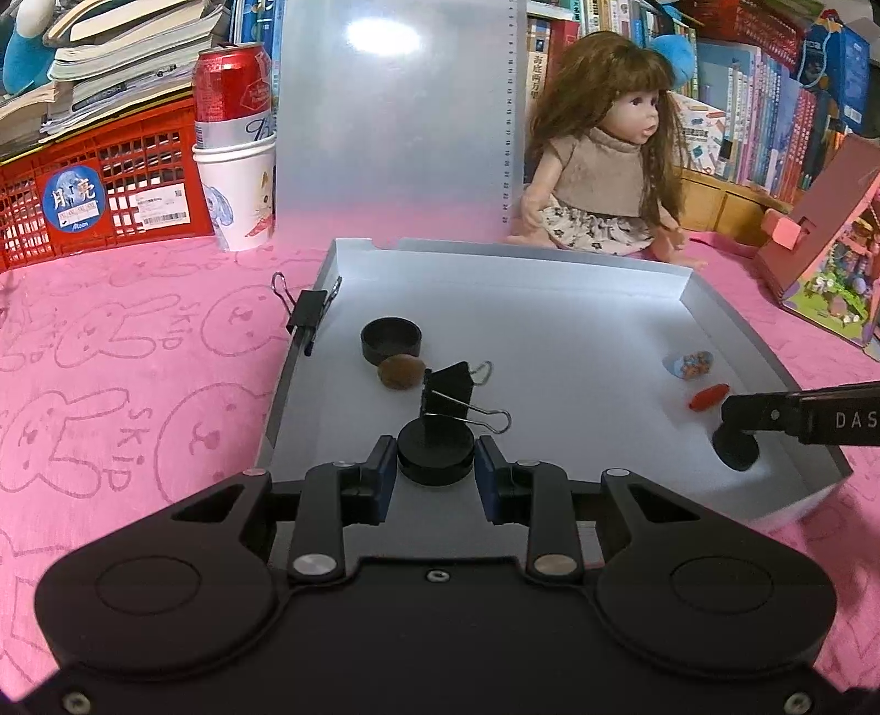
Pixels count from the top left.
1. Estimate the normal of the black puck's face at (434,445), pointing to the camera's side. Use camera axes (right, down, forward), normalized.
[0.05, -0.67, -0.74]
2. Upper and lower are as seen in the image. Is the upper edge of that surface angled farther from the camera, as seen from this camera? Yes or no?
Yes.
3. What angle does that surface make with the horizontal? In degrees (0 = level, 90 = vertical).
7 degrees.
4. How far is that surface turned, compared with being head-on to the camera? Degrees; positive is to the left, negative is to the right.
-2
